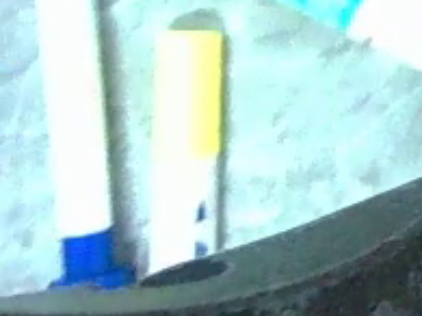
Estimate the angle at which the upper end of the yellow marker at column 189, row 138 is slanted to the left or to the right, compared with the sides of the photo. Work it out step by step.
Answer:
Ends: upper column 189, row 11; lower column 188, row 269
Result: 0°
